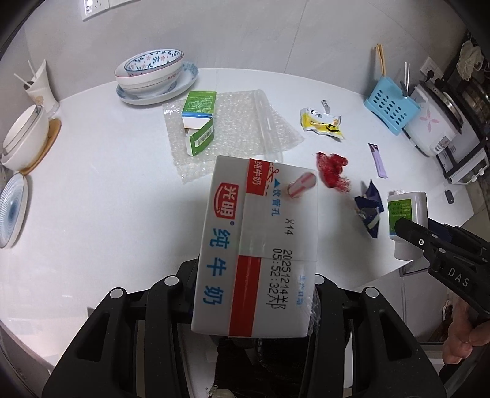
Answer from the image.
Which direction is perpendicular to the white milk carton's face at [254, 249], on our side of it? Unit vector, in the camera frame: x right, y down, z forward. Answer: (0.07, -0.30, -0.95)
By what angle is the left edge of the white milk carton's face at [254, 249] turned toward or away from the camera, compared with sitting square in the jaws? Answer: 3 degrees toward the camera.
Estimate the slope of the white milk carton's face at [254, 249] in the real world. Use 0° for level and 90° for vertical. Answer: 9 degrees.
